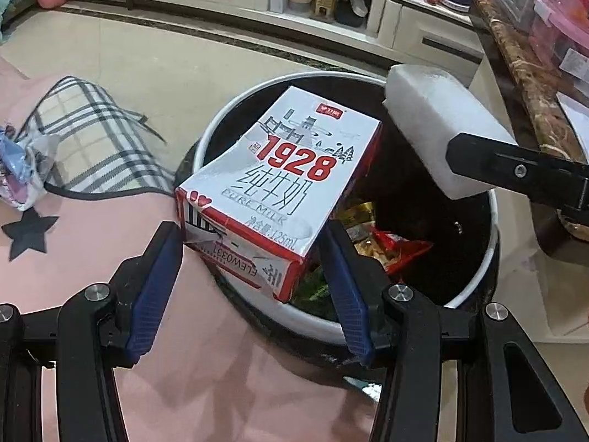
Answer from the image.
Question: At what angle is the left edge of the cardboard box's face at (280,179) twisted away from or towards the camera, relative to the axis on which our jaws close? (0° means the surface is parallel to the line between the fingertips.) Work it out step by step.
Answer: Normal (right, down, forward): [0.14, -0.54, -0.83]
Line between the fingertips: [0.99, -0.01, 0.15]
Result: Towards the camera by 1 degree

